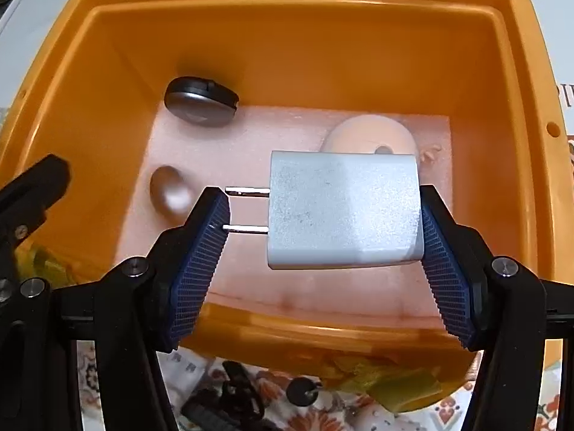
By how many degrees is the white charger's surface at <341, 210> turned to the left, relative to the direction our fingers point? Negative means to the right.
-4
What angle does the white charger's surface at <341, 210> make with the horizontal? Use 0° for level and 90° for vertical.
9°
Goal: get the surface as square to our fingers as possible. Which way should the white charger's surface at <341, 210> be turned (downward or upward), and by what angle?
turn it down by 43°
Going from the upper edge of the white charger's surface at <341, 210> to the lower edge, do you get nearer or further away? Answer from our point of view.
nearer
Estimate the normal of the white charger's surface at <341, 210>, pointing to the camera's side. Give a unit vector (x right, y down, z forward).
x=-0.02, y=-0.19, z=-0.98
